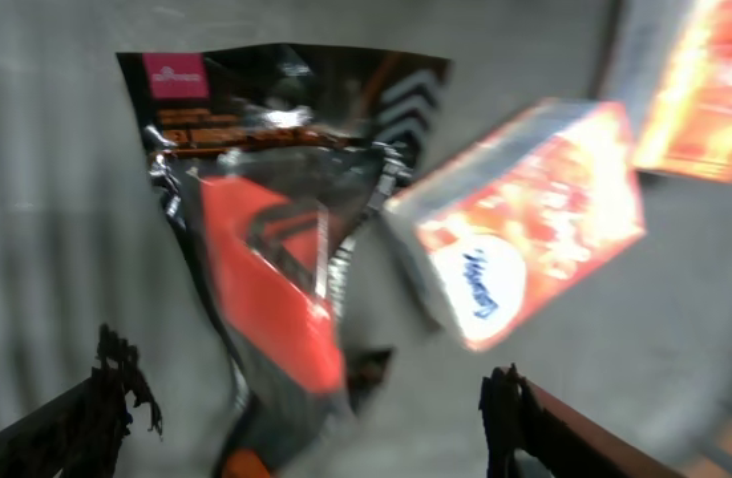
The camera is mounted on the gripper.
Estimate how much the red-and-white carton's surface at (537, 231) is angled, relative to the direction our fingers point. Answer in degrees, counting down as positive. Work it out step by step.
Normal (right, down, forward): x=0.39, y=0.26, z=-0.88
Fingers: x=-0.12, y=-0.44, z=0.89
Result: -11
